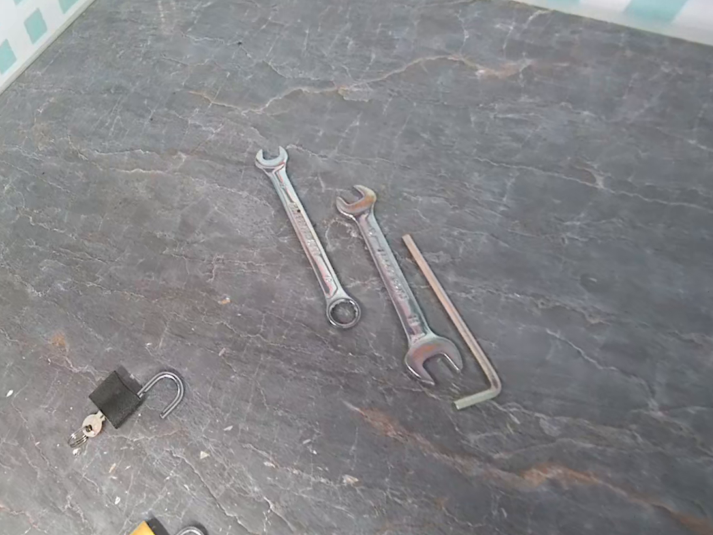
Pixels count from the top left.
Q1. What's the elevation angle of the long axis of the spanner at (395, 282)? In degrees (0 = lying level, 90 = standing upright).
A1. 1°.

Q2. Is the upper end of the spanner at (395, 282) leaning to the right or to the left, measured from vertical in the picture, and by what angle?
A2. Left by 25°.

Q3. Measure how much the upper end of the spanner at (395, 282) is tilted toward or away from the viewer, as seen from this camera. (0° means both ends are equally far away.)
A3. Away by 26°.

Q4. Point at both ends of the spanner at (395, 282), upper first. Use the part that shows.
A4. (350, 188) and (441, 382)

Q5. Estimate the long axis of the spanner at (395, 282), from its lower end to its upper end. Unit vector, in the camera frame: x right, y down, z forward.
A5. x=-0.35, y=-0.81, z=0.46

